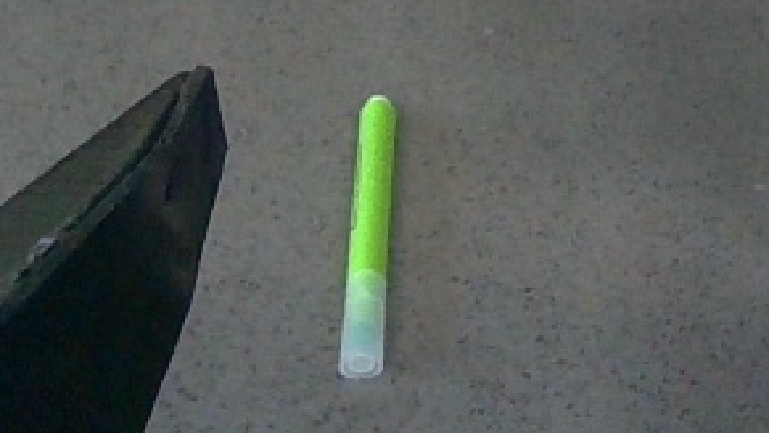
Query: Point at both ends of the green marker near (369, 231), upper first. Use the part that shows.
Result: (379, 96) and (359, 376)
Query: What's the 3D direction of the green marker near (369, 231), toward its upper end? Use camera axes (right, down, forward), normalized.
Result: x=0.03, y=-0.76, z=0.65
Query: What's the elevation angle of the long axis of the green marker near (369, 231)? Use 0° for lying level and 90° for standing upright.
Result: 1 deg.
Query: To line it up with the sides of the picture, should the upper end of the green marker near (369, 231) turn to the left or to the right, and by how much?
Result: Turn it left by 4 deg.
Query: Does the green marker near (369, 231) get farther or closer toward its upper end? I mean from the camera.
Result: Farther.
